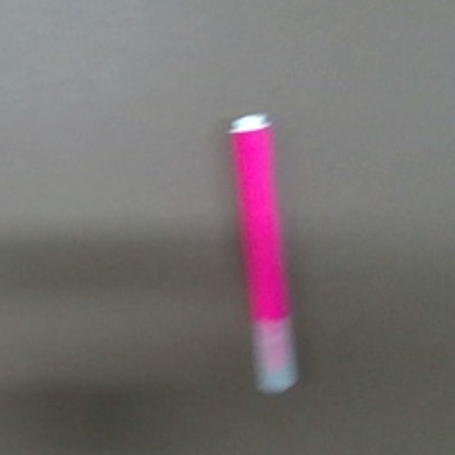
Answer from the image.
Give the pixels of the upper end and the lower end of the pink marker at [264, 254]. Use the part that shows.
[249, 116] and [278, 392]
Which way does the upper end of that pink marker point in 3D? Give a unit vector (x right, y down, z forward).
x=-0.12, y=-0.97, z=-0.23
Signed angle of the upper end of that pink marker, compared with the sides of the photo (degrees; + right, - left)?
-6
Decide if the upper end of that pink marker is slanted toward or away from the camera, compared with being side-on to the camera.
Toward the camera.
